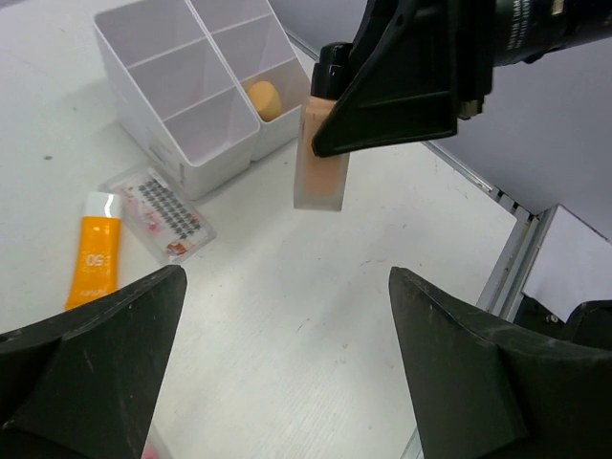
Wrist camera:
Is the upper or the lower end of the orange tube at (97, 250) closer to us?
Lower
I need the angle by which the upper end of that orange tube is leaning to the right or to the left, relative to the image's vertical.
8 degrees right
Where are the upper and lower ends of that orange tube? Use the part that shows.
(106, 191) and (88, 311)
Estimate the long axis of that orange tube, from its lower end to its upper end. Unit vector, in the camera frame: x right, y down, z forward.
[0.00, -0.96, 0.27]
